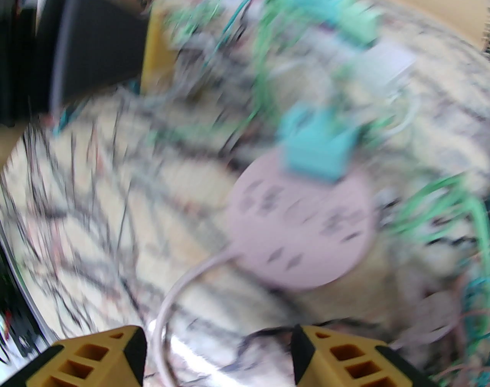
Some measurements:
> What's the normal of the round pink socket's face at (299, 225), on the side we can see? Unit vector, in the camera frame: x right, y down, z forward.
x=-0.20, y=-0.37, z=-0.91
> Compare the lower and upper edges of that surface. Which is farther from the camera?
Upper
